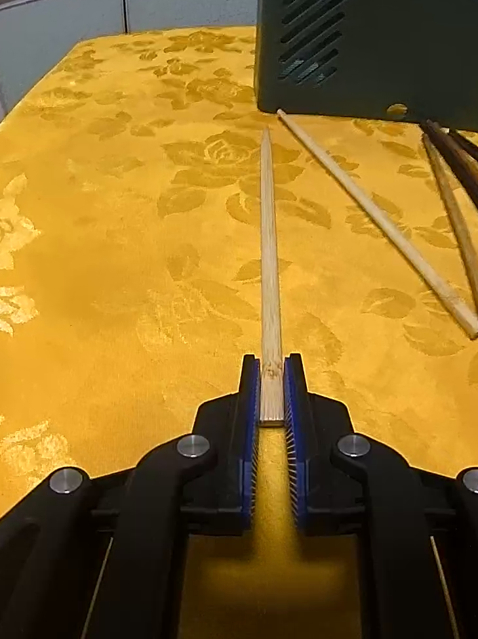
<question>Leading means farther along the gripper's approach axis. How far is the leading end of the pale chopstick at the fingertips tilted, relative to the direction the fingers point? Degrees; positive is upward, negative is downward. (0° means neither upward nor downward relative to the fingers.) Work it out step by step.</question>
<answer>Ends: upper (265, 128); lower (273, 424)
Axis, lower to upper (right, down, forward): [0.03, -0.80, 0.60]
Fingers: [0.05, -0.38, 0.92]
Result: 30</answer>
